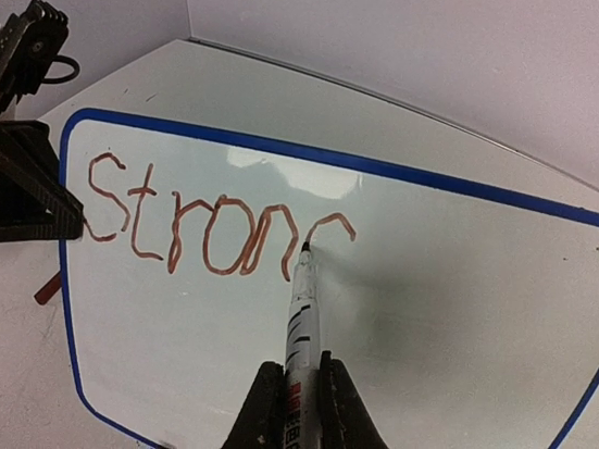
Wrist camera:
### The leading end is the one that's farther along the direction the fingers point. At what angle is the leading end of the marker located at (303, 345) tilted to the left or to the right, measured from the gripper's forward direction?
1 degree to the right

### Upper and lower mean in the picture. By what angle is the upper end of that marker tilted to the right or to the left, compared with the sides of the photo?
1 degree to the right

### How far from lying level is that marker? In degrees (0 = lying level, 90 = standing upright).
24 degrees

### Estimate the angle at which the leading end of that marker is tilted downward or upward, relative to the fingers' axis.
6 degrees downward

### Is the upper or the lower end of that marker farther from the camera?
The upper end

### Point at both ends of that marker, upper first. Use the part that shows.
(304, 242) and (301, 448)

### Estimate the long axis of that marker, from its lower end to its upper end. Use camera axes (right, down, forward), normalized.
x=0.02, y=-0.44, z=0.90

